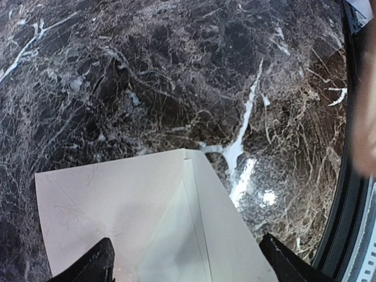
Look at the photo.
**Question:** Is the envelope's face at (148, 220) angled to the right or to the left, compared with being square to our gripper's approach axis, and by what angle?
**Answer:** Right by 12°

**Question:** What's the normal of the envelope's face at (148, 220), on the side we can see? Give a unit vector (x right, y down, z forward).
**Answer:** [0.17, -0.27, -0.95]

